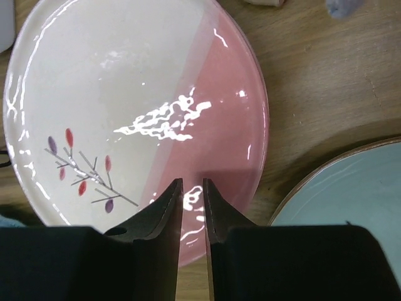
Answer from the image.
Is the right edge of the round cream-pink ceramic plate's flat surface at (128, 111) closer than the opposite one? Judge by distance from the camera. Yep.
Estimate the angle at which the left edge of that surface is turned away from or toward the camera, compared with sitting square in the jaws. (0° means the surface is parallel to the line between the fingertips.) 15 degrees away from the camera.
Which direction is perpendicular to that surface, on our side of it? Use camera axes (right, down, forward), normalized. x=-0.27, y=0.16, z=-0.95
